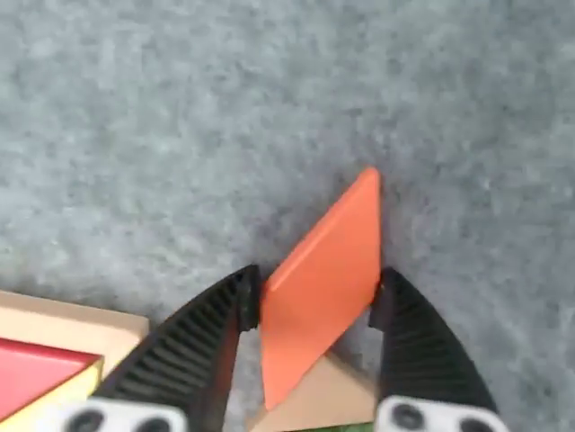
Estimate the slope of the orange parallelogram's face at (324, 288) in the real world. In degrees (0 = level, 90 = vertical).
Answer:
7 degrees
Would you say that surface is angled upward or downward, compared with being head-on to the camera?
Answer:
Down
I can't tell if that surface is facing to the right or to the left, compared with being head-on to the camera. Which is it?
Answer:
Right
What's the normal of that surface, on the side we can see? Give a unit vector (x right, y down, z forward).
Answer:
[0.09, 0.28, -0.96]
